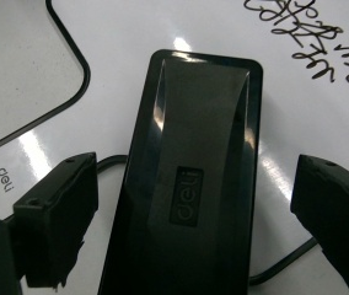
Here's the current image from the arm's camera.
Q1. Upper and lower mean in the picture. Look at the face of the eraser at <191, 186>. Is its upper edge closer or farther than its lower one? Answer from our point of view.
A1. Farther.

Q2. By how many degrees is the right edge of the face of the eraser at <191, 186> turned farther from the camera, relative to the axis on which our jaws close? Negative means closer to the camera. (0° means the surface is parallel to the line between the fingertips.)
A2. -3

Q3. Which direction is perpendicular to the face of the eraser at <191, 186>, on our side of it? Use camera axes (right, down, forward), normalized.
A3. (-0.02, -0.32, -0.95)

